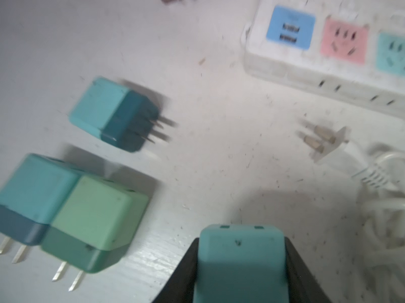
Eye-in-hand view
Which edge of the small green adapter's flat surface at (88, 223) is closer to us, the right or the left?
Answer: the right edge
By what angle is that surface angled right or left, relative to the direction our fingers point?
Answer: right by 1 deg
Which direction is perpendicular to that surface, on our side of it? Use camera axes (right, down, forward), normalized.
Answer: x=-0.19, y=-0.25, z=-0.95
